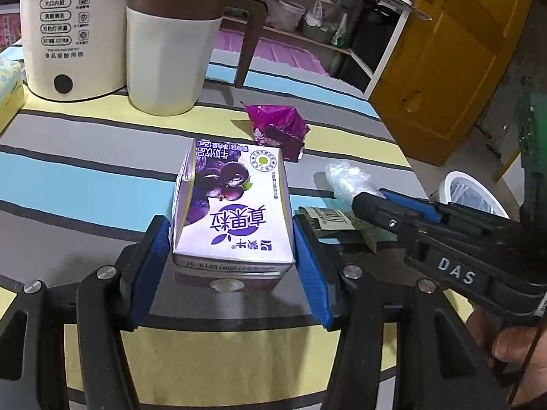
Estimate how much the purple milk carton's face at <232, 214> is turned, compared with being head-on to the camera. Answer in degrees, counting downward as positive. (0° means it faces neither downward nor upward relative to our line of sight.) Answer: -33
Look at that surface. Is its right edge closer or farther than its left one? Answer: Farther
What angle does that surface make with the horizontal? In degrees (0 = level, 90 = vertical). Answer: 6 degrees
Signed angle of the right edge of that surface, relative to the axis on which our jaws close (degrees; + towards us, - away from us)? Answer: -6
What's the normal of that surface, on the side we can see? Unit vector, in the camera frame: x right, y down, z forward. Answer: x=0.24, y=-0.58, z=-0.78
